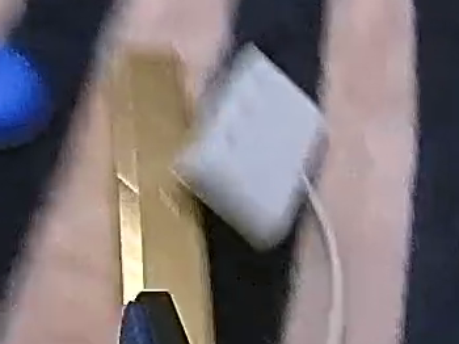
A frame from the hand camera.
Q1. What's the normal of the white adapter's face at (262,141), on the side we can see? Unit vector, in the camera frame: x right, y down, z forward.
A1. (0.48, -0.53, -0.70)

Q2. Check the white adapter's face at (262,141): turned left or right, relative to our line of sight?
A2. right

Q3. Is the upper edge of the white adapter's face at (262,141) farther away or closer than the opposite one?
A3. farther away

